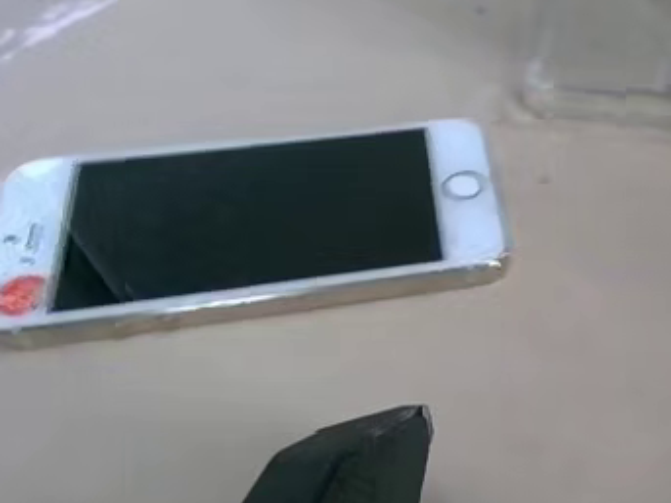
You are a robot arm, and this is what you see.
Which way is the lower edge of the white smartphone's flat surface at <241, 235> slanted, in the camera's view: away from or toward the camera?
toward
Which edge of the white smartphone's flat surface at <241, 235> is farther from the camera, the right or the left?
left
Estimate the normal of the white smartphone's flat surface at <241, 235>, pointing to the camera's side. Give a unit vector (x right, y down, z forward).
(-0.22, -0.68, -0.70)
